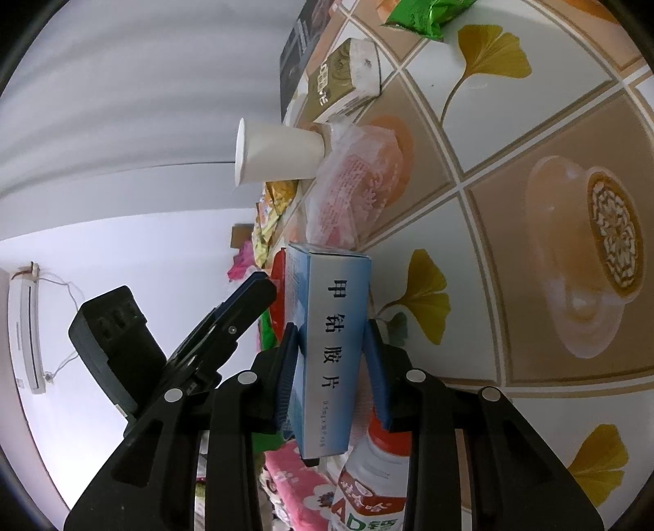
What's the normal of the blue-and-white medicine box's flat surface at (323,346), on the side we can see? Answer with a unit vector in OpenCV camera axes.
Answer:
x=0.17, y=0.08, z=-0.98
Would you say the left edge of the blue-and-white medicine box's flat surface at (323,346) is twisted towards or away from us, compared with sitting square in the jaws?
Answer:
towards
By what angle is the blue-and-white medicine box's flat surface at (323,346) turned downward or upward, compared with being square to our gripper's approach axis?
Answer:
9° up
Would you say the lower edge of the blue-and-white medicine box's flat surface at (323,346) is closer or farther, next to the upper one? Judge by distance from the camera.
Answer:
farther
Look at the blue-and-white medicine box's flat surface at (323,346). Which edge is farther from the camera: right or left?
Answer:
right
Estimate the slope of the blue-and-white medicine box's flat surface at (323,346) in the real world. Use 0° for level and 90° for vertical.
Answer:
74°
